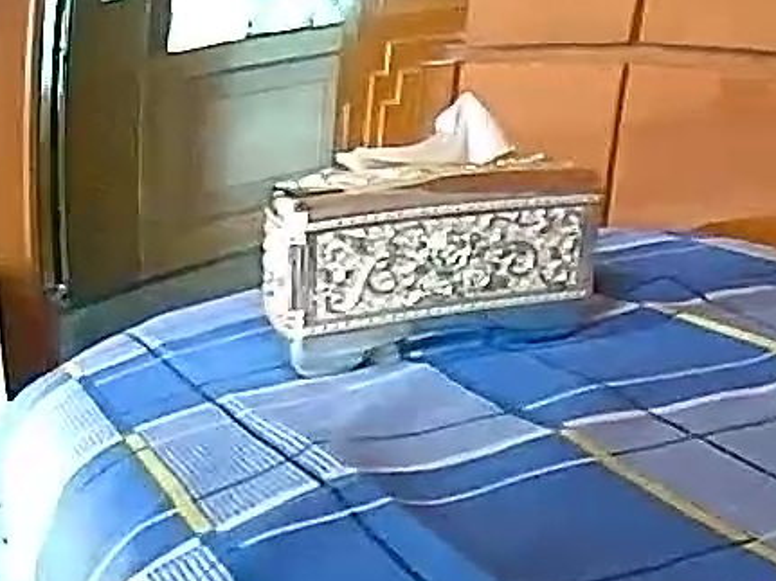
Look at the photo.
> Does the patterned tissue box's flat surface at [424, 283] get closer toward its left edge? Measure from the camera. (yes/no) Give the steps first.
Normal (right, down, forward): (0.21, 0.20, -0.96)
Result: yes
